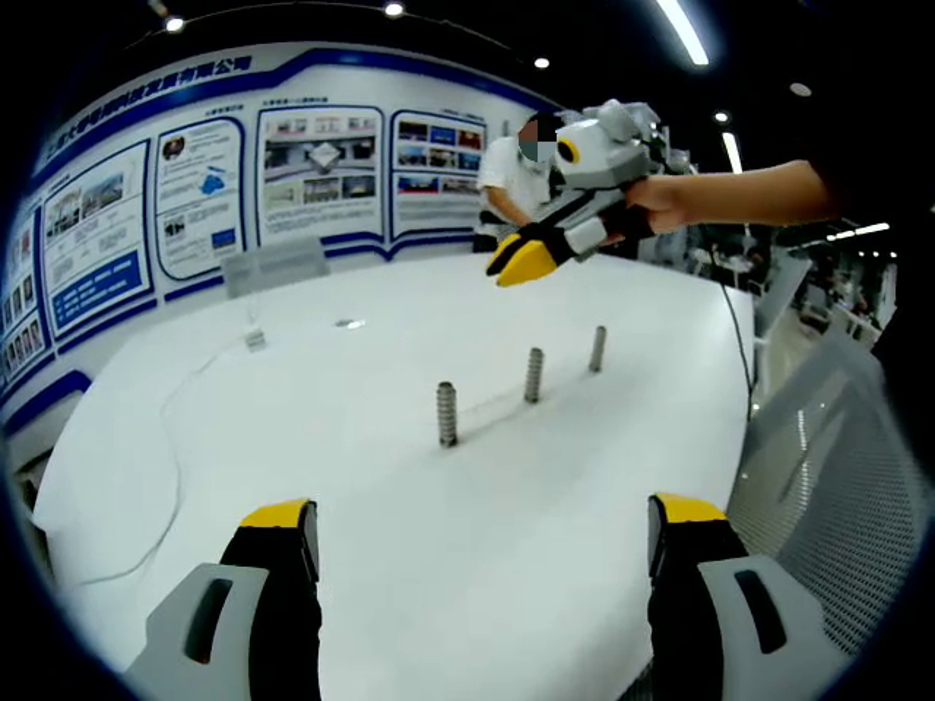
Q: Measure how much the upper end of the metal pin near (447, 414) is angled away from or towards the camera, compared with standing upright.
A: 0 degrees.
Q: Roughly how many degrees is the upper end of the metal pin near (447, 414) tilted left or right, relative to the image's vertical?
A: Left by 3 degrees.
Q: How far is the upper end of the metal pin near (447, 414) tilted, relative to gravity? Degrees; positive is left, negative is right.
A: 0
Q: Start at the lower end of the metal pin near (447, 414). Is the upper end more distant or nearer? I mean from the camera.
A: Nearer.
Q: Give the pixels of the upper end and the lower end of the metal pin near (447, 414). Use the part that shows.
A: (445, 381) and (449, 446)
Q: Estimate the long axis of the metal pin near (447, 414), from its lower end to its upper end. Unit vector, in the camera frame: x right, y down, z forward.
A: x=-0.01, y=-0.90, z=-0.43
